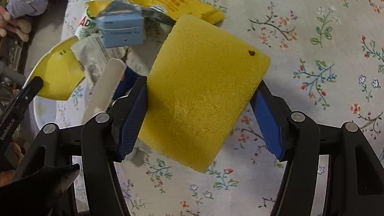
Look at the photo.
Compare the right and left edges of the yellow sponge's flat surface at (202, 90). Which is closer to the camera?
the right edge
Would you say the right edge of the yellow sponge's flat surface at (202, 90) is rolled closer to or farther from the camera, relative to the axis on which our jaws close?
closer to the camera
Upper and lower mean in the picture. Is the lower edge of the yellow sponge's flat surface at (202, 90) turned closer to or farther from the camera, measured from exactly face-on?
farther from the camera
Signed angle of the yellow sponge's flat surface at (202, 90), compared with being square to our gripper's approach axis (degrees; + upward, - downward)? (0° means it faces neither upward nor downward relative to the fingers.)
24
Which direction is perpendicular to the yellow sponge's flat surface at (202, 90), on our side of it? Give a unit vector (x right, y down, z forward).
x=-0.22, y=0.23, z=-0.95
